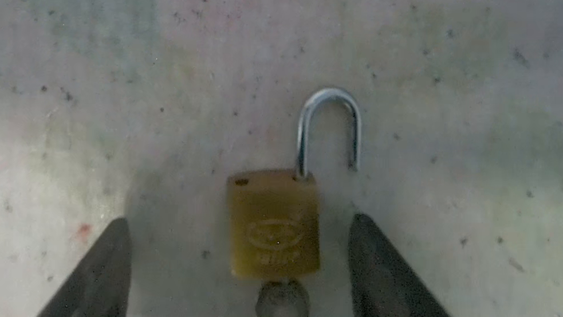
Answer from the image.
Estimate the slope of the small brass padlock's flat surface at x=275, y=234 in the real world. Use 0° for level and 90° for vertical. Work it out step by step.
Normal (right, down, forward): (0.07, 0.37, -0.93)
Up: (0.09, 0.38, -0.92)
Result: 2°

